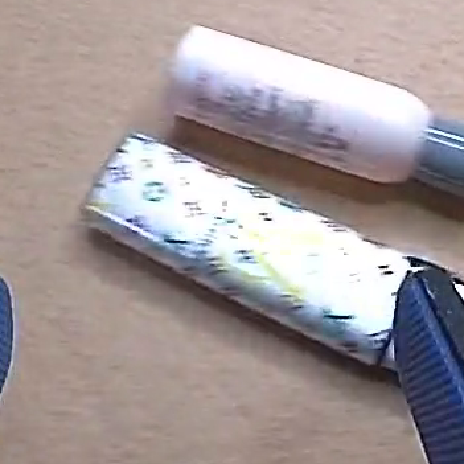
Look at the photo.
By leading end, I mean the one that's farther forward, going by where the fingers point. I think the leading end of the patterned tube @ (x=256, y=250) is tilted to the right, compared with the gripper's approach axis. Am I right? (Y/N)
N
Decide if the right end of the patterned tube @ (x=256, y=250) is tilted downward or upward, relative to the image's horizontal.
Downward.
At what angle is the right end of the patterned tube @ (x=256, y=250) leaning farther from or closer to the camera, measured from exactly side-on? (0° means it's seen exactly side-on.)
Closer to the camera by 13 degrees.
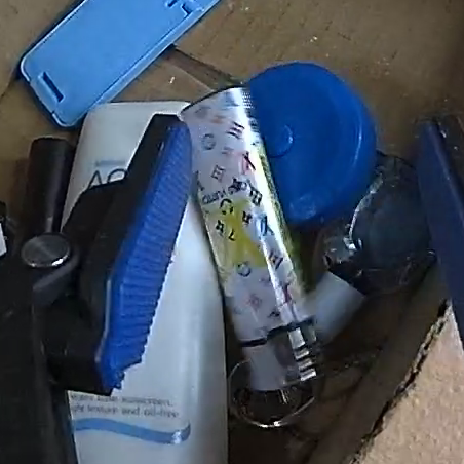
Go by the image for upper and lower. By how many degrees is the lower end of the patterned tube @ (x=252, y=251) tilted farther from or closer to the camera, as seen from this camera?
Closer to the camera by 2 degrees.
